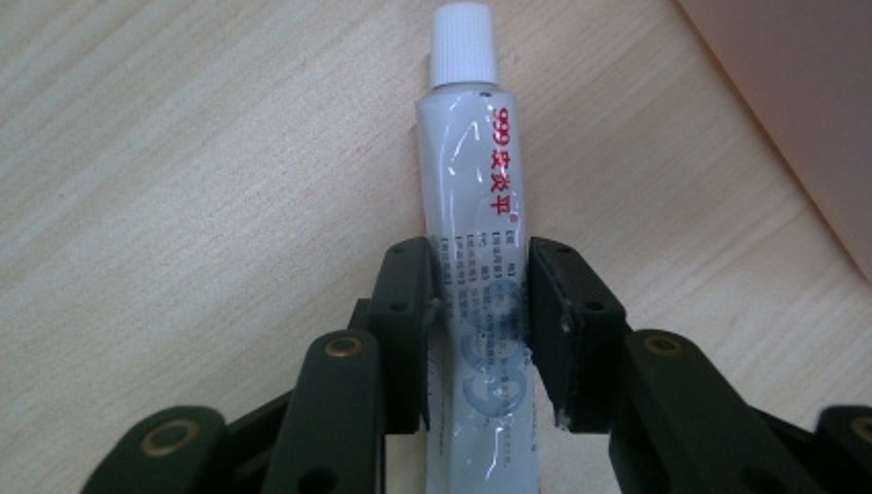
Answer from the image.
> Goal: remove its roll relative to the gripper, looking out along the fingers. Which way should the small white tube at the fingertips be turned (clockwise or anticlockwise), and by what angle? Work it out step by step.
Ends: upper column 466, row 3; lower column 489, row 493
Axis, lower to upper (right, down, forward): x=-0.06, y=-0.99, z=-0.10
Fingers: x=0.00, y=-0.30, z=0.95
Result: turn it 3 deg clockwise
